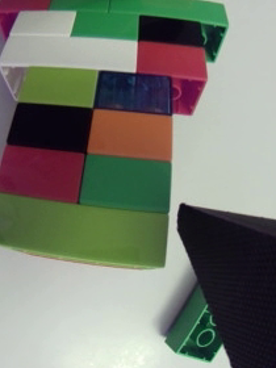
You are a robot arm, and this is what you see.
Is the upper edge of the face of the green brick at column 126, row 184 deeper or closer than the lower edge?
deeper
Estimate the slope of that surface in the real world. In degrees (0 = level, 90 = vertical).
19°
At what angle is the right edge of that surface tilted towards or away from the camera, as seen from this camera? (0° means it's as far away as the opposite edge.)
4° away
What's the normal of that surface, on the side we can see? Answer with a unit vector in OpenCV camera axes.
(0.10, -0.29, -0.95)
